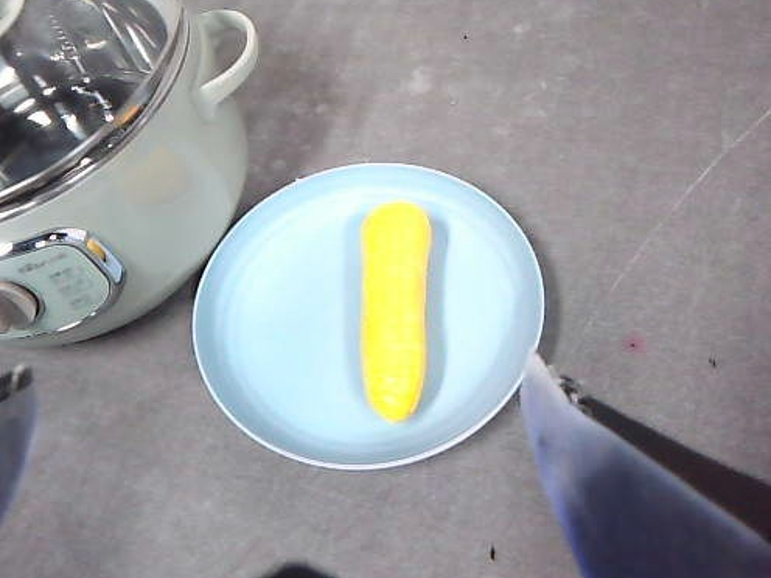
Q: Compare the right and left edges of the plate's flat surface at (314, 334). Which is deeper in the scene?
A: Left.
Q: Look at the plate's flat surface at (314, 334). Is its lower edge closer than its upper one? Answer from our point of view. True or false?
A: True.
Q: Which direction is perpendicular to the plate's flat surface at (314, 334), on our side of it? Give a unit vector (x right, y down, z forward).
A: x=-0.10, y=-0.52, z=-0.84
